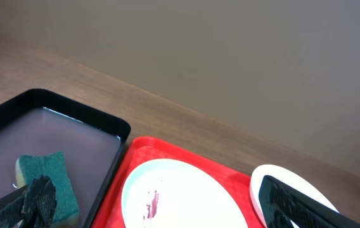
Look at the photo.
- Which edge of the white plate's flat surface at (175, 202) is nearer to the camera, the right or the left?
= left
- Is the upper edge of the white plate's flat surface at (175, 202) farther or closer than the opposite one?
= farther
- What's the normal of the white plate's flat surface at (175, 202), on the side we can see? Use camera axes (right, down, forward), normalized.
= (0.41, -0.80, -0.44)
